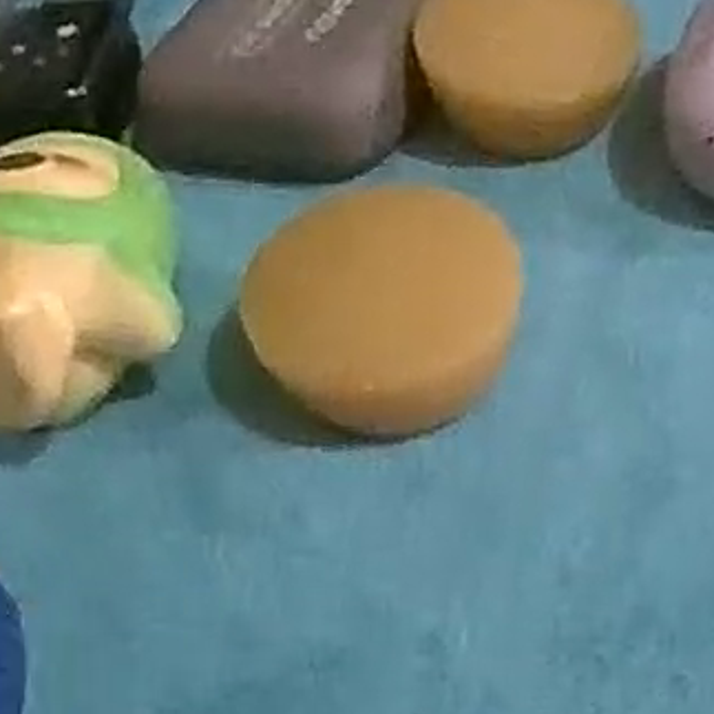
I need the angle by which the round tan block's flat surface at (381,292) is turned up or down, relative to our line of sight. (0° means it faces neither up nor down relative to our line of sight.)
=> 43 degrees up.
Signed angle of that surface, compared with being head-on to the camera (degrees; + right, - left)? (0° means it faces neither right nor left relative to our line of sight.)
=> -14
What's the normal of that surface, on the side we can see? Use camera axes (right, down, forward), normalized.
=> (-0.20, -0.63, -0.75)
